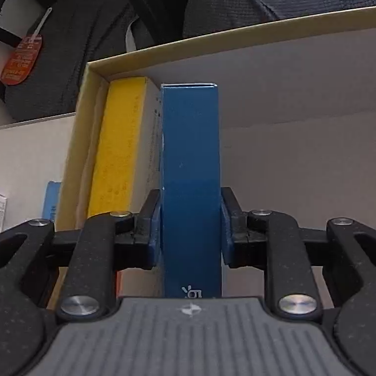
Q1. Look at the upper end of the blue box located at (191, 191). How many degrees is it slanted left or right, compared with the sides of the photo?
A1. 2 degrees left.

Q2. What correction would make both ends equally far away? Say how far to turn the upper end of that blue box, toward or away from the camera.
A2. Turn it 1 degree away from the camera.

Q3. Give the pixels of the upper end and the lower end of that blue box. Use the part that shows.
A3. (186, 84) and (195, 297)

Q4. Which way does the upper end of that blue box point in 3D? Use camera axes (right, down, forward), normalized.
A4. (-0.04, -1.00, 0.00)

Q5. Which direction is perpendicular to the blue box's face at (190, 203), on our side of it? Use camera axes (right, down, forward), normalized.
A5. (0.00, 0.00, -1.00)

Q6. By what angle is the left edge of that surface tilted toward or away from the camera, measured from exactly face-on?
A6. 0 degrees.

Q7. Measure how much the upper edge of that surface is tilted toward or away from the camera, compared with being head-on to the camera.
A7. 2 degrees toward.

